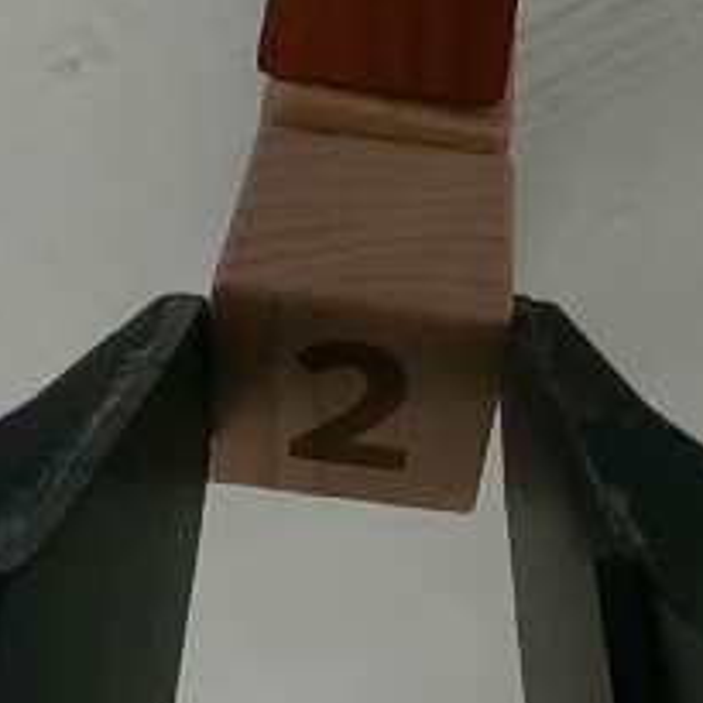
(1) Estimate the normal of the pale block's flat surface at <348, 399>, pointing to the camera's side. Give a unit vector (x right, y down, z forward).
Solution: x=-0.09, y=0.63, z=-0.78
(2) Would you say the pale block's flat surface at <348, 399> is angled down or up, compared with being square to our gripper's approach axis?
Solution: up
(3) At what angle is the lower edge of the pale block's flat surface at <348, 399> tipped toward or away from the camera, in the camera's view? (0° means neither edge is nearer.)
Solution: away by 41 deg
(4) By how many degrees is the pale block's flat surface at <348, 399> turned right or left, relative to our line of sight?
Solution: left by 7 deg
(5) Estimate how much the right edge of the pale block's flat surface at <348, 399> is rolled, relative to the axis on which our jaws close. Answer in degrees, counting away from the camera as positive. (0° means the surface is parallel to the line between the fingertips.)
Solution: -3
